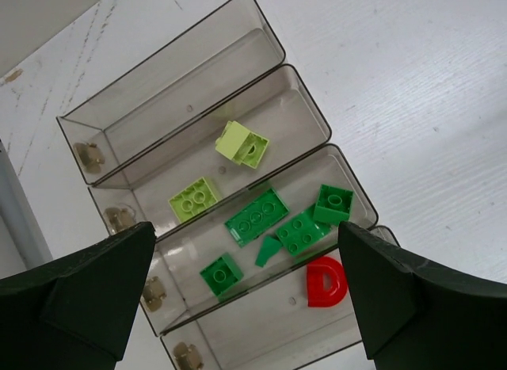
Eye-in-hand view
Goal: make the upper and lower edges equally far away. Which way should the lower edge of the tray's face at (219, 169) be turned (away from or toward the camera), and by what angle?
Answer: Turn it away from the camera by 5°.
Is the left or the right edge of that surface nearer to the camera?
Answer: Right.
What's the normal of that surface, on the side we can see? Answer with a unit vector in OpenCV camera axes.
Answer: x=-0.22, y=-0.04, z=-0.98
